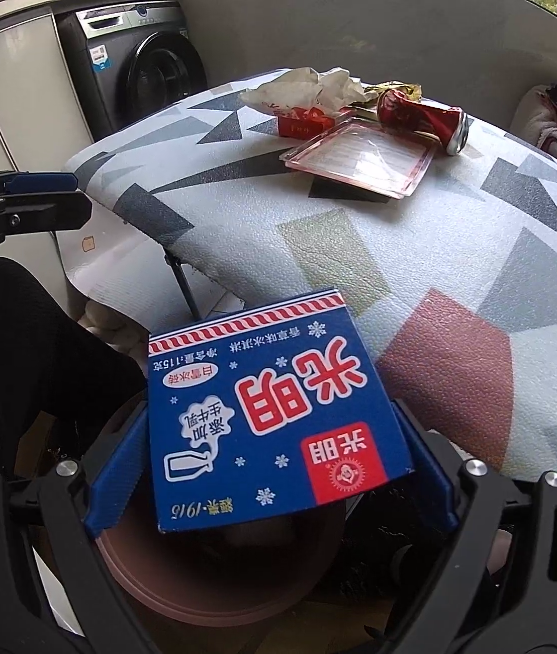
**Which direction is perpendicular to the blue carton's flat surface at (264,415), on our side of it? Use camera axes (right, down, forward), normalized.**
x=-0.08, y=-0.61, z=-0.79

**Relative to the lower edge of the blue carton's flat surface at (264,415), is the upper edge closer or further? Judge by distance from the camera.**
Further.

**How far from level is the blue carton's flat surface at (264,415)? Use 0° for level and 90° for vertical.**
3 degrees.

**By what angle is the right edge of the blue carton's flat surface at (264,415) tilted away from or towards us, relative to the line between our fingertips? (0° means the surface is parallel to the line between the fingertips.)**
Towards by 6 degrees.

